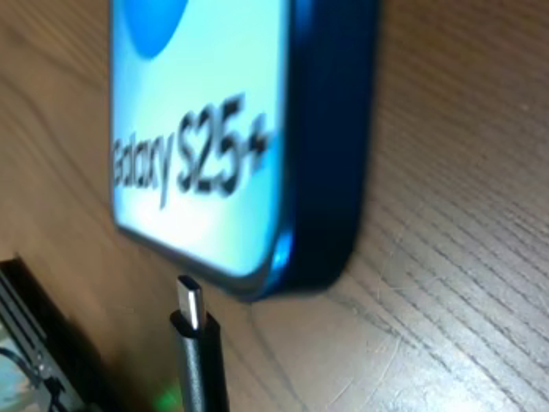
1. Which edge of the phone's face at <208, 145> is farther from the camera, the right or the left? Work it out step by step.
Normal (right, down, forward): (-0.87, -0.03, -0.49)
Result: Left.
